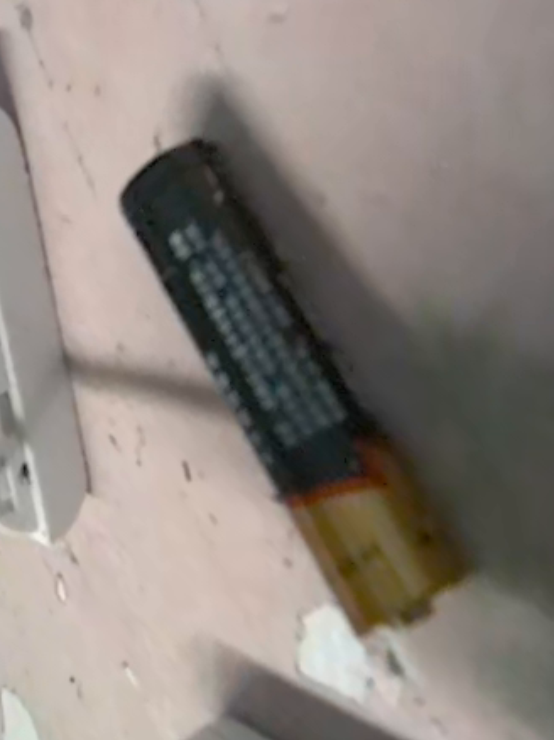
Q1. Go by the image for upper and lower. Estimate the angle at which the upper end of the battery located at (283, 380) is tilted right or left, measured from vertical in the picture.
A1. Left by 31 deg

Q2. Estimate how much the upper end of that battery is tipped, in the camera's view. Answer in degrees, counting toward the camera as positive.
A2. -11

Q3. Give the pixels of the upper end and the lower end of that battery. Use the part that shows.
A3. (152, 159) and (422, 616)

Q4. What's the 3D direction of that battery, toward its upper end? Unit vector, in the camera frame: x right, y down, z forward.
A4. [-0.51, -0.84, 0.19]

